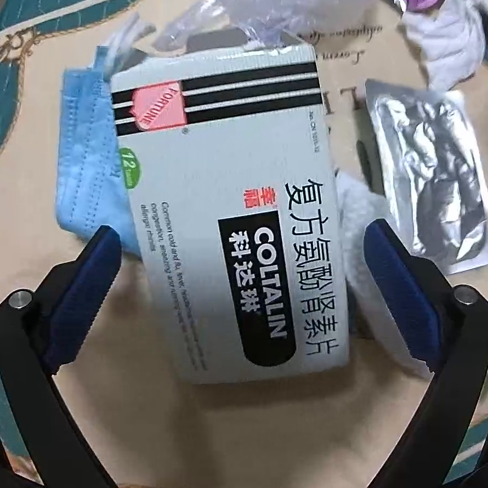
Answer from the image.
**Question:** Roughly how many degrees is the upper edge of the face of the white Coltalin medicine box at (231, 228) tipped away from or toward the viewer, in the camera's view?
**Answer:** Toward the viewer by 16°

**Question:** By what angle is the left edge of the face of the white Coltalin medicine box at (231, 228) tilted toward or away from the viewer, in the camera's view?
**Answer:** Away from the viewer by 3°

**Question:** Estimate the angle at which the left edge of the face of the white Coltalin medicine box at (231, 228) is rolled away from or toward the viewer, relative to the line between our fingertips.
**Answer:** Away from the viewer by 1°

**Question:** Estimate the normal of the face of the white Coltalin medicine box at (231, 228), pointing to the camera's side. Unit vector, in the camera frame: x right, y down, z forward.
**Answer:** [-0.01, 0.32, -0.95]

